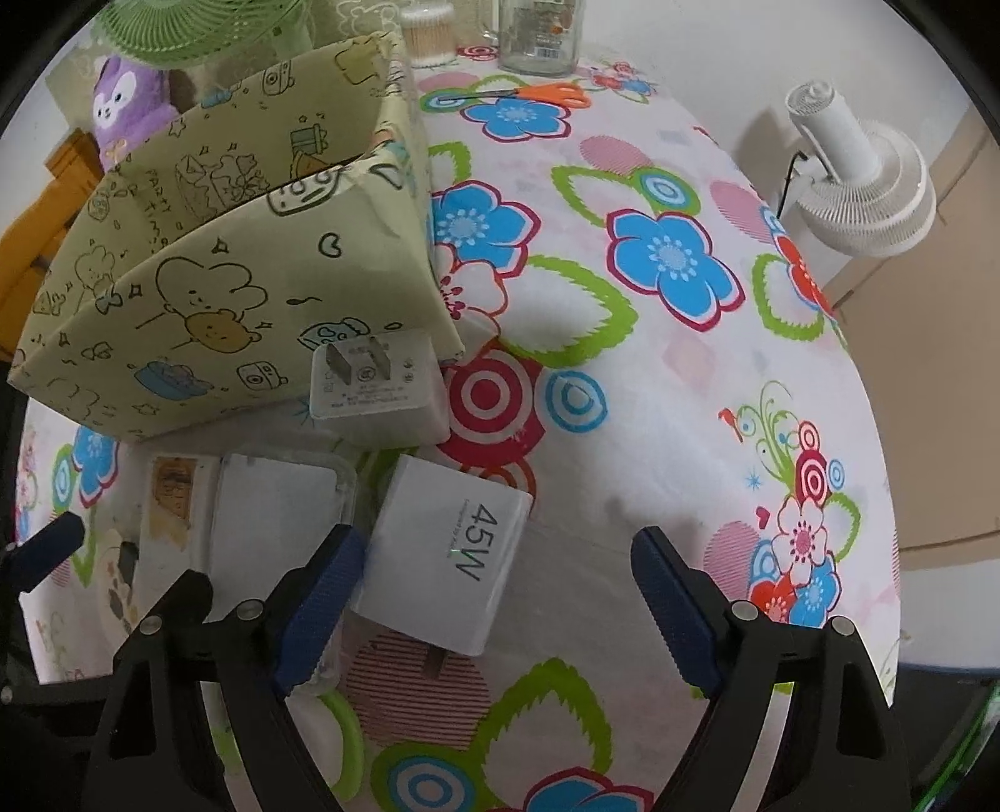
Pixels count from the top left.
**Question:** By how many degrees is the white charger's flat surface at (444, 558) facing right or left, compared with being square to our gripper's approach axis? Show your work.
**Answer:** Normal (right, down, forward): [0.02, -0.33, -0.94]
Fingers: [-0.01, -0.20, 0.98]
Result: 0 degrees

